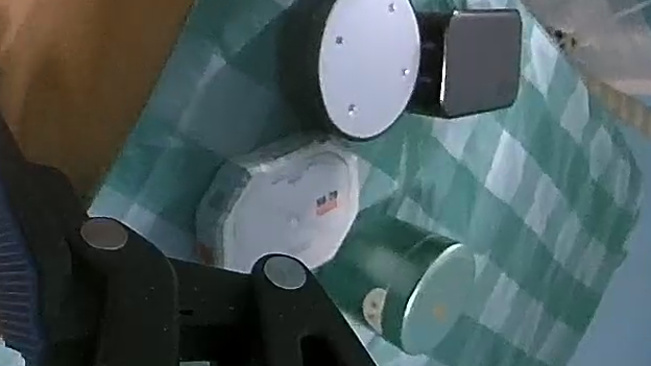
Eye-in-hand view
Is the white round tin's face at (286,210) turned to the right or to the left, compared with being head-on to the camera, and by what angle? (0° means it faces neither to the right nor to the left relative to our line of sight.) Right by 37 deg
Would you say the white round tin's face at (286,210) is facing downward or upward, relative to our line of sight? Down
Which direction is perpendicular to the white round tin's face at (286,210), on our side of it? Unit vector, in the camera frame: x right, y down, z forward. [0.63, 0.25, -0.74]
